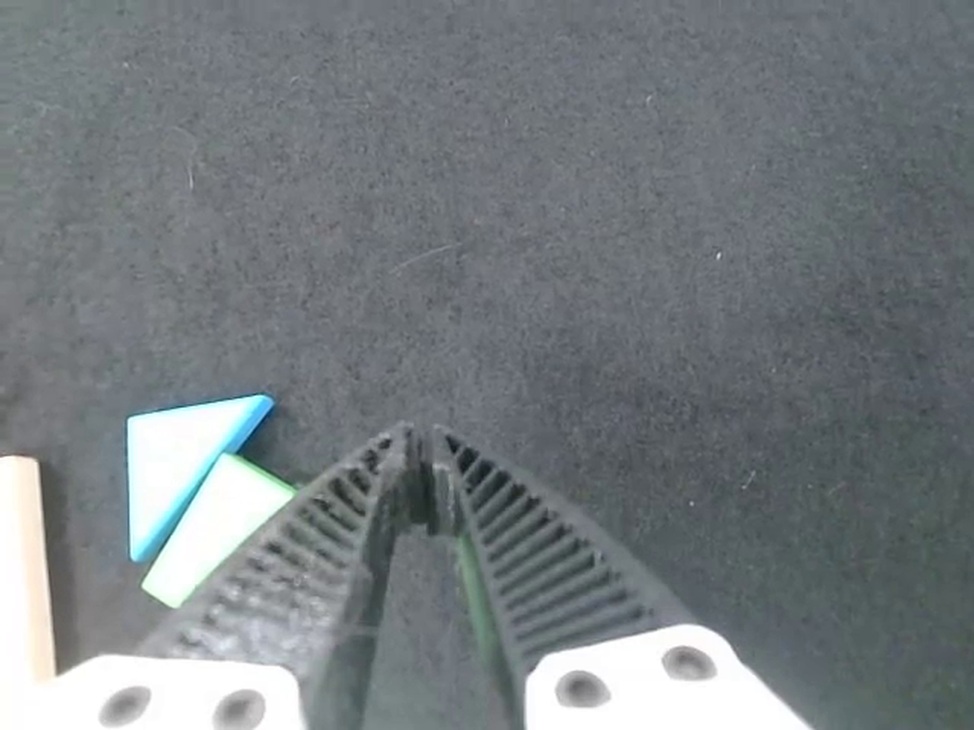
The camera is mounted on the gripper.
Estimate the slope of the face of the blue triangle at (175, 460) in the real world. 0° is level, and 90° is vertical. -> 1 deg
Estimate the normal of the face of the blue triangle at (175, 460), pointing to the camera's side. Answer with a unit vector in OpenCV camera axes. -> x=-0.05, y=-0.20, z=-0.98
